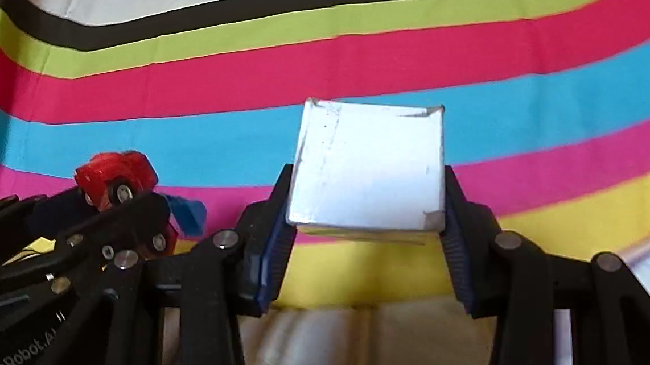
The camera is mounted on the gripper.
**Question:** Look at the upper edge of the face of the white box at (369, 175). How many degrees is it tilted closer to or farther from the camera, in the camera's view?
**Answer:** 14 degrees farther

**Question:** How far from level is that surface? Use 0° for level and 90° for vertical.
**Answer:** 8 degrees

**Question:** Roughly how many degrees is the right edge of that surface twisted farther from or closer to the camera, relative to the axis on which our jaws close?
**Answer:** 5 degrees closer

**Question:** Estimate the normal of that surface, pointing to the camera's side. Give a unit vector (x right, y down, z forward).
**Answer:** x=-0.20, y=-0.23, z=-0.95

